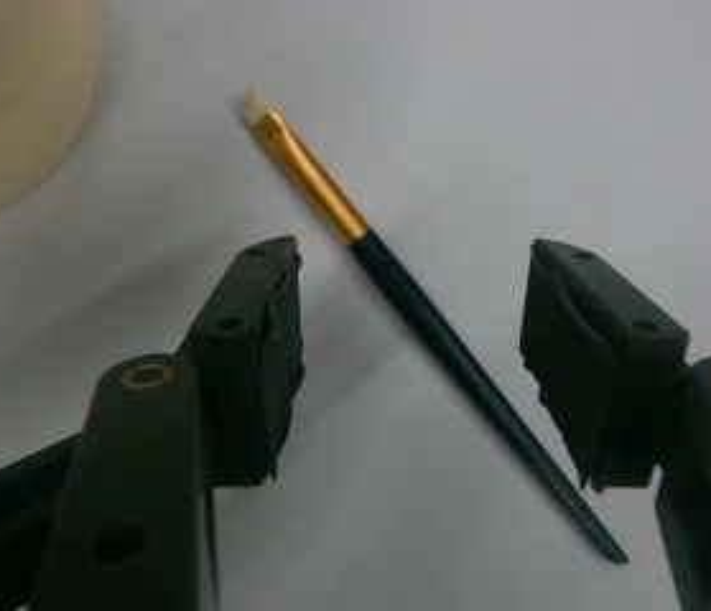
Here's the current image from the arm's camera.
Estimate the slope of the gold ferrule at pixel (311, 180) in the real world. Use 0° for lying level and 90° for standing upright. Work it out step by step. Ends: lower (359, 237); upper (259, 118)
Axis, upper to lower (right, down, forward): (0.65, 0.76, 0.07)
Up: (0.21, -0.06, -0.97)
Result: 2°.
